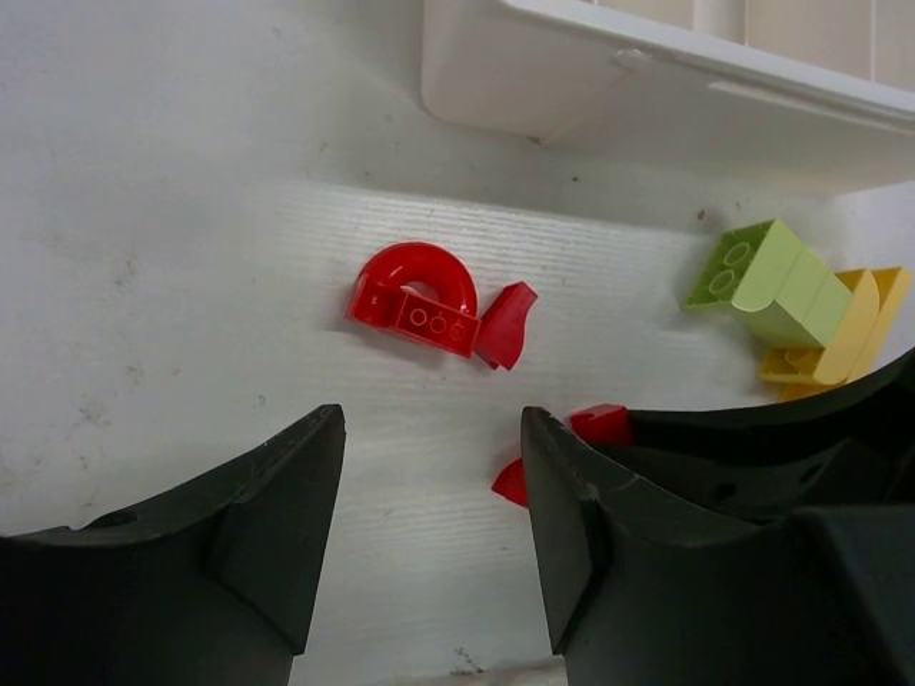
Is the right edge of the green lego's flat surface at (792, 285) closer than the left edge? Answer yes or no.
No.
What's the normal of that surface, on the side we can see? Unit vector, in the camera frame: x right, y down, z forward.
[0.31, -0.02, -0.95]
